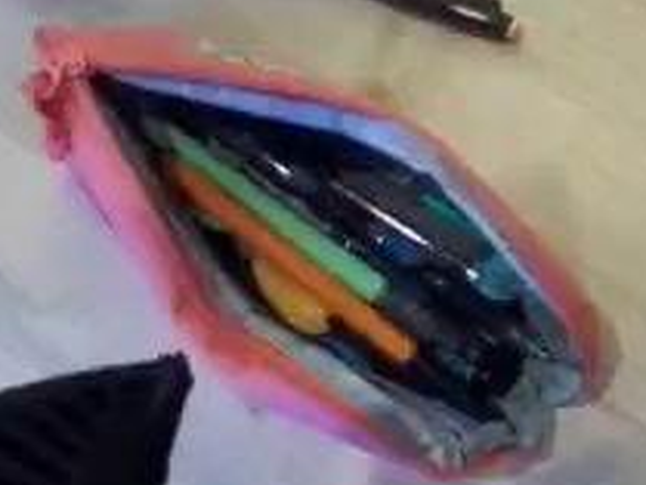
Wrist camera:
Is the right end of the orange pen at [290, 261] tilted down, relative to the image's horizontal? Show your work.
Ends: right [412, 357]; left [164, 163]
Result: Yep.
